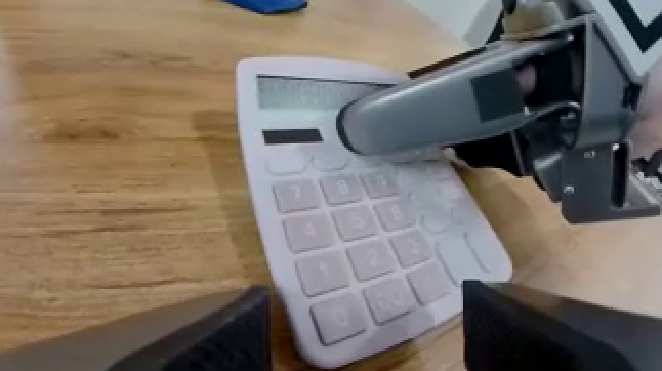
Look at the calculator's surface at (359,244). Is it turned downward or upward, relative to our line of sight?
Upward.
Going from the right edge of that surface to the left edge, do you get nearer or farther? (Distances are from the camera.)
Nearer.
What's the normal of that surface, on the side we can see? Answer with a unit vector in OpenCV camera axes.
(0.29, -0.53, -0.79)
